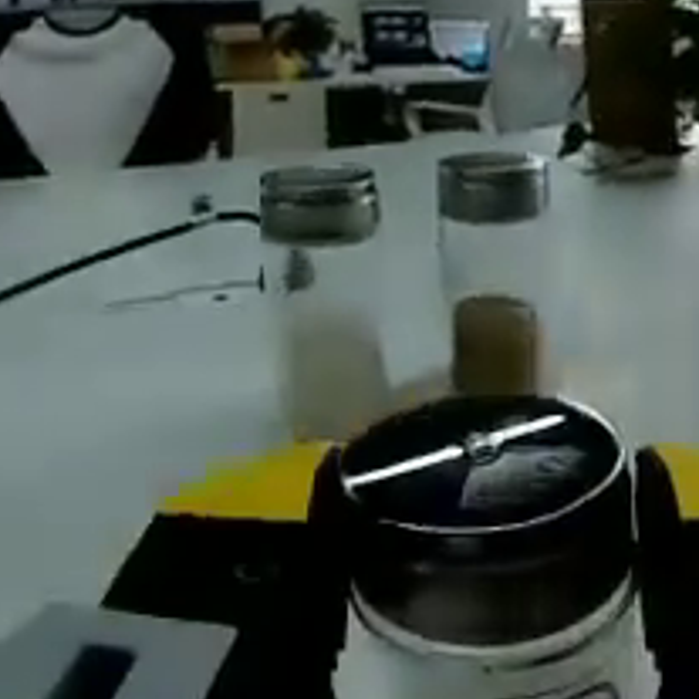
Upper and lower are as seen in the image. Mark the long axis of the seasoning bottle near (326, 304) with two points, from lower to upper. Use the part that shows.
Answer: (344, 440) and (313, 168)
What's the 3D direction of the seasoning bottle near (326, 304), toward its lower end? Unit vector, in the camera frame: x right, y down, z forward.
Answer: x=0.09, y=0.89, z=0.44
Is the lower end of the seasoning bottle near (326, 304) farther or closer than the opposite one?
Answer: Farther
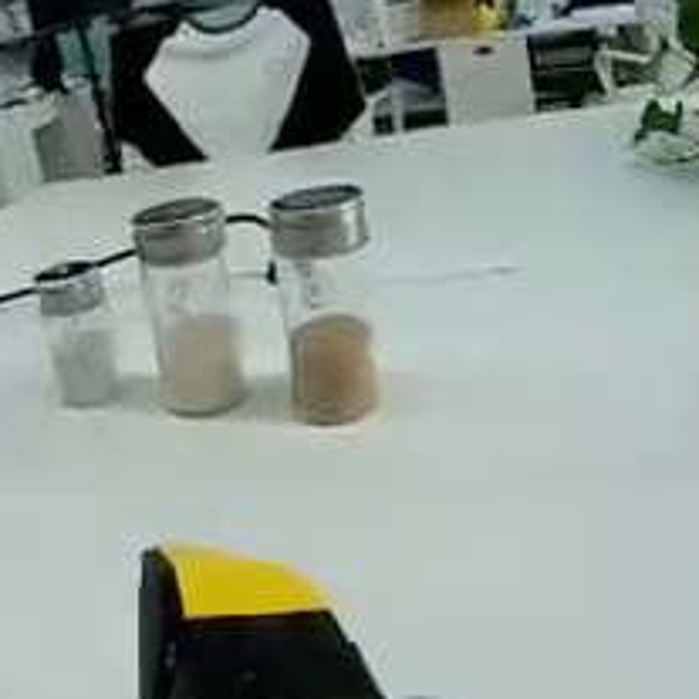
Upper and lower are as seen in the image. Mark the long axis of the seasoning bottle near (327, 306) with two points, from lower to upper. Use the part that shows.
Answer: (333, 424) and (313, 187)
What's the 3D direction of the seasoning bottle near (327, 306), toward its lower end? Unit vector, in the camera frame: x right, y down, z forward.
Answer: x=0.07, y=0.90, z=0.44
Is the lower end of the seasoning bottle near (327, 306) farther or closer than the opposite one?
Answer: Farther
